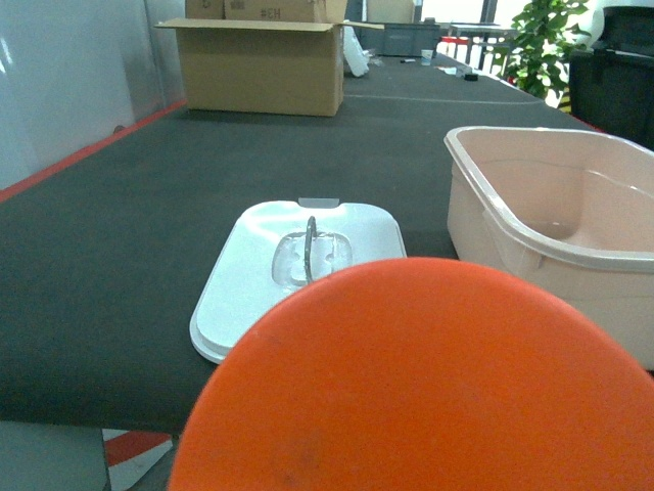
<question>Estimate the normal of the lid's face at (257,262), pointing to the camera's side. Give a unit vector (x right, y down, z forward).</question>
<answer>x=0.00, y=-0.86, z=-0.52</answer>
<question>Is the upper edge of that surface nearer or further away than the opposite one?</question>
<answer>Further away</answer>
